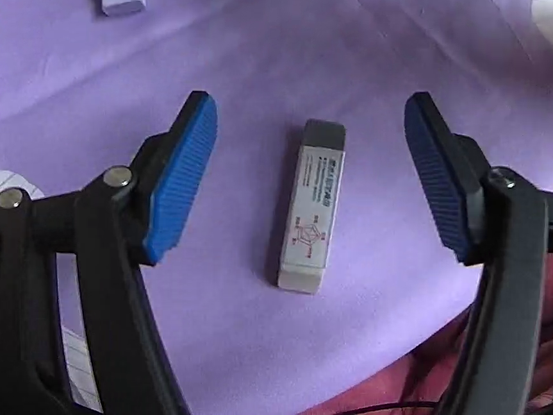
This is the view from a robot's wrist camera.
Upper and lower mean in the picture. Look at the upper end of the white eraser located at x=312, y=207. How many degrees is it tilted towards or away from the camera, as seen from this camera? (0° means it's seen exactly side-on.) 1 deg away
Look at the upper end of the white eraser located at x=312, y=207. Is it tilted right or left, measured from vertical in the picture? Right
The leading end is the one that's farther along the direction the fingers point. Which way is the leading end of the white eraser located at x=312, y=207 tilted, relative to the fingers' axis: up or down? Up
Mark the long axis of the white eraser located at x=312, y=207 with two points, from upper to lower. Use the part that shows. x=327, y=121 and x=297, y=291
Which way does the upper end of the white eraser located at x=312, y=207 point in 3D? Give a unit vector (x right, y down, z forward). x=0.19, y=-0.98, z=0.01
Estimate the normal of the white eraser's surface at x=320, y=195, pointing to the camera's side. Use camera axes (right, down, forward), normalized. x=-0.06, y=-0.03, z=-1.00
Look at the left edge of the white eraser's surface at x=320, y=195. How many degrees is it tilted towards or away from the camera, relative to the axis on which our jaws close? 2 deg towards
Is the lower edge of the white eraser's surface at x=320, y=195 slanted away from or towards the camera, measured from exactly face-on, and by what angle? 3 deg towards
